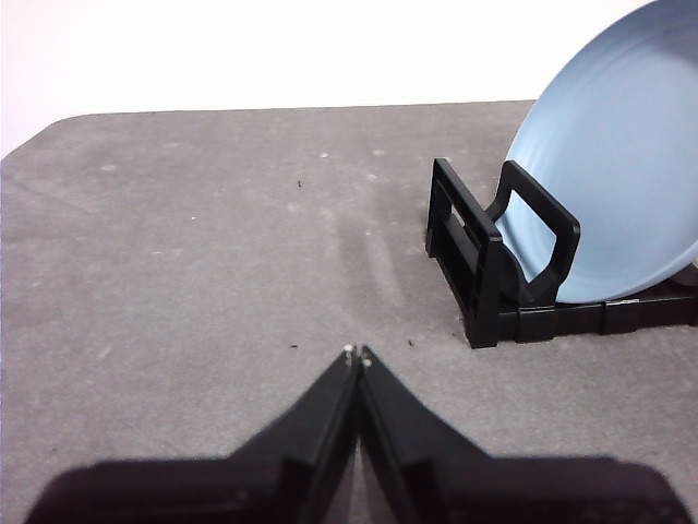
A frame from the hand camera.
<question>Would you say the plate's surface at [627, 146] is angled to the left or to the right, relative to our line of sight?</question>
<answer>To the left.</answer>
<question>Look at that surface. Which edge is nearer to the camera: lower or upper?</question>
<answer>The lower edge.</answer>
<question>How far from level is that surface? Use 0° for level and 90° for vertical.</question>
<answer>68°.</answer>
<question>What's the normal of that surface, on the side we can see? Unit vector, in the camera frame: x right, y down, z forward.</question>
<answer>(-0.88, -0.15, -0.44)</answer>
